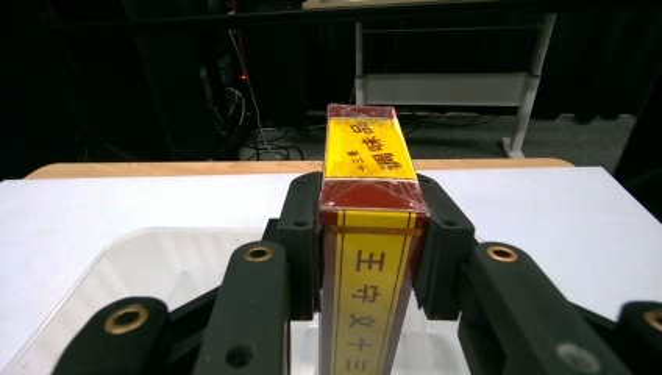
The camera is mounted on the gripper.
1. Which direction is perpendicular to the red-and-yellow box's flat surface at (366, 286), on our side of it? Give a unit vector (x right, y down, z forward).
[-0.02, 0.52, -0.85]
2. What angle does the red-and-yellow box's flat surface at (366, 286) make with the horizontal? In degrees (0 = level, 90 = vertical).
86°
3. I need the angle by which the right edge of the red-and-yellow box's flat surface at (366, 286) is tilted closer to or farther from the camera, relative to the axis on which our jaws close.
Closer by 1°
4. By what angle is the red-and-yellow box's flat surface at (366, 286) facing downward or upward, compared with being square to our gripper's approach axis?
Down by 13°
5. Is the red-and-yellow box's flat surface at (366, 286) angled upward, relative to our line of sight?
Nope
